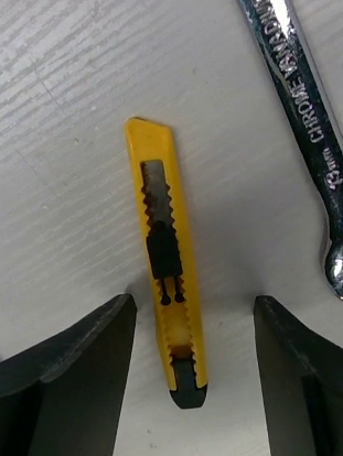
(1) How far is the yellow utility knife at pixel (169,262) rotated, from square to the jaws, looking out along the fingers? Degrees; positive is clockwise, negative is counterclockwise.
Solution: -7
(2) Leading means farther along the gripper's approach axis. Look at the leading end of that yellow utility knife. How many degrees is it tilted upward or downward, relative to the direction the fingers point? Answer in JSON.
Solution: {"direction": "up", "degrees": 61}
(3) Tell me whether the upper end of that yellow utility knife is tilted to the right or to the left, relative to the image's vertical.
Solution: left
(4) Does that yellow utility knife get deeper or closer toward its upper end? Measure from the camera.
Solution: closer
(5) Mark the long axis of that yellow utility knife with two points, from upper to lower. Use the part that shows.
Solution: (147,116) and (191,408)
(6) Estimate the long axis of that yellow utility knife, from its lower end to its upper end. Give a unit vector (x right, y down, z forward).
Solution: (-0.13, -0.94, -0.30)
